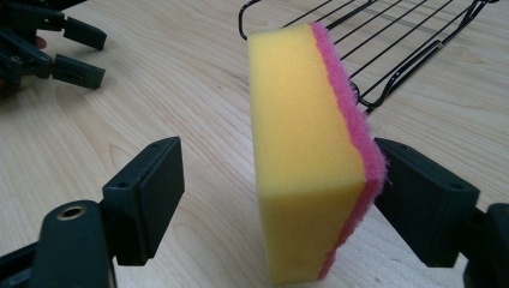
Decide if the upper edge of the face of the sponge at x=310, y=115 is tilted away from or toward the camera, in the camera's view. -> Away from the camera.
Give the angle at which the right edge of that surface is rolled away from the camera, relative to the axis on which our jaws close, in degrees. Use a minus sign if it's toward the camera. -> -8
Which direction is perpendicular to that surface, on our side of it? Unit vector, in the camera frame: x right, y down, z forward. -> x=-0.13, y=-0.61, z=-0.79
